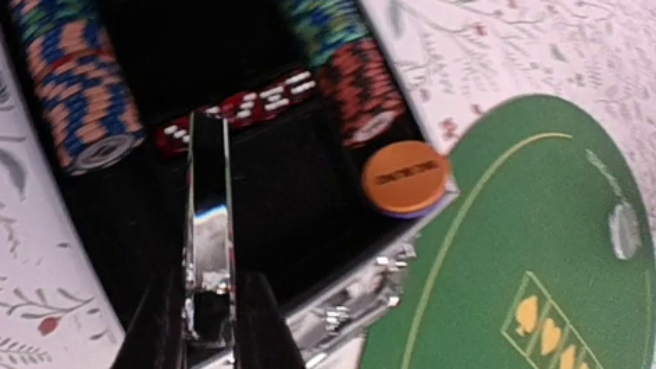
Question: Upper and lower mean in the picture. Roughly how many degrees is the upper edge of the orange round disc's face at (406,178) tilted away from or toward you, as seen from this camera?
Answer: away by 36°

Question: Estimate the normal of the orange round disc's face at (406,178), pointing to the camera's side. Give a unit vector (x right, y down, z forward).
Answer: [-0.19, -0.58, -0.80]

